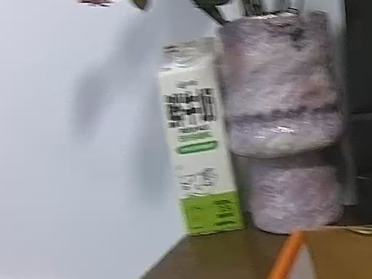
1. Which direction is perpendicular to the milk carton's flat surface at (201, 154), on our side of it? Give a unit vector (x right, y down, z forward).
x=-0.26, y=0.15, z=-0.95
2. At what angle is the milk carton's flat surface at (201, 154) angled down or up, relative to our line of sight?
Down by 11 degrees.
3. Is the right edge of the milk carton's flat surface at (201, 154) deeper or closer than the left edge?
Closer.
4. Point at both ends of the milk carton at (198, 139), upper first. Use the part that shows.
(183, 44) and (218, 233)
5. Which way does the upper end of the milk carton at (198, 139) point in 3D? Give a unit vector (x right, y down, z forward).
x=-0.20, y=-0.97, z=-0.10
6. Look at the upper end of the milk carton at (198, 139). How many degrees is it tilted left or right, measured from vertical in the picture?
Left by 11 degrees.
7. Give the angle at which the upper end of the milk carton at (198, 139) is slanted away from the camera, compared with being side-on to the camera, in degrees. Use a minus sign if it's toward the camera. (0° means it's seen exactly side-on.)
-6
